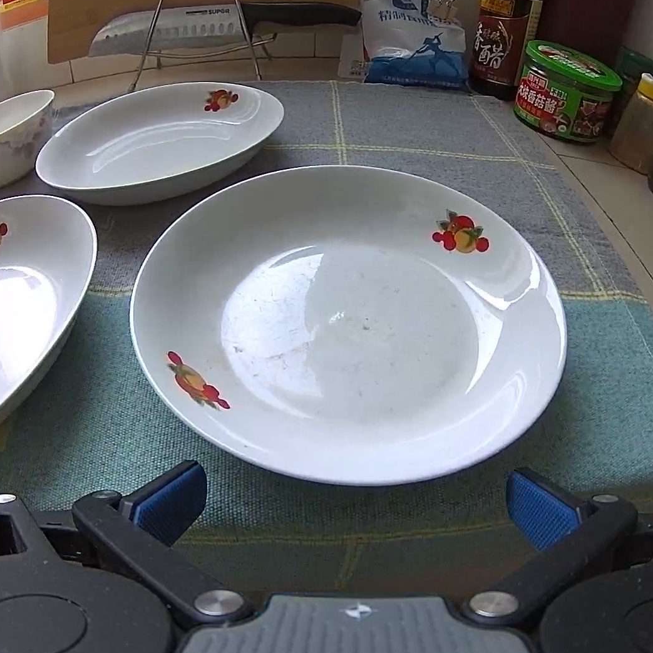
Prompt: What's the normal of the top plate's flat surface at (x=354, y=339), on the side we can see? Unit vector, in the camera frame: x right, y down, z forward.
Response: [0.01, -0.67, -0.74]

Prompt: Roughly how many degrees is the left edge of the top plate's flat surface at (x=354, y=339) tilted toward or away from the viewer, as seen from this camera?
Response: 4 deg toward

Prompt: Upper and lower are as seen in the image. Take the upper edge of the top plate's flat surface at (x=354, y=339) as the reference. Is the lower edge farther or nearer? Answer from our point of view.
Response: nearer

